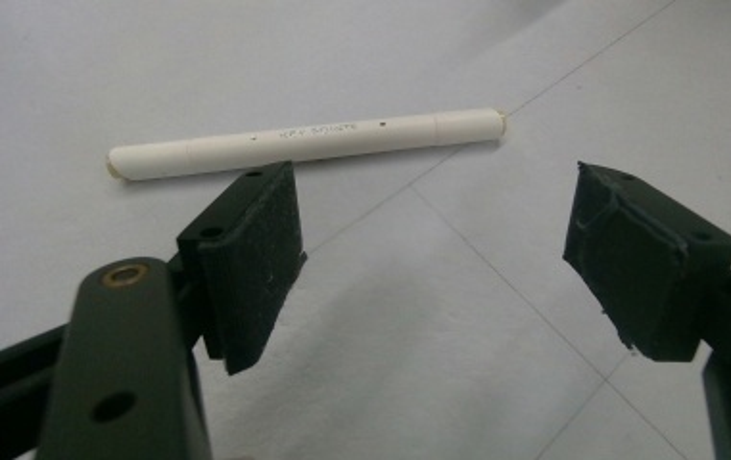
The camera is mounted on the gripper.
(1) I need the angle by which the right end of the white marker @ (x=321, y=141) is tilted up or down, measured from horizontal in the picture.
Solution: 6° up
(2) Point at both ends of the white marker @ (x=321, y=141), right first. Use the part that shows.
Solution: (x=505, y=122) and (x=107, y=165)
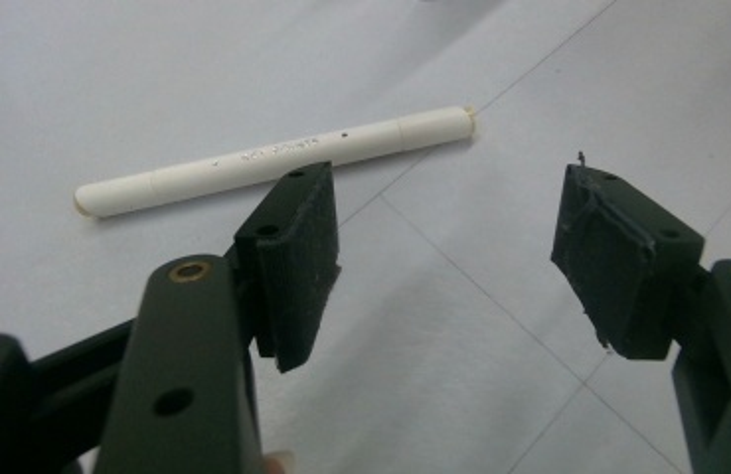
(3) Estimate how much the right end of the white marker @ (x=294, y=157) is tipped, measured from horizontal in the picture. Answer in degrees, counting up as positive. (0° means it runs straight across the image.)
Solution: 12
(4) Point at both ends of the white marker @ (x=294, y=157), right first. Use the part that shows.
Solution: (x=473, y=117) and (x=75, y=205)
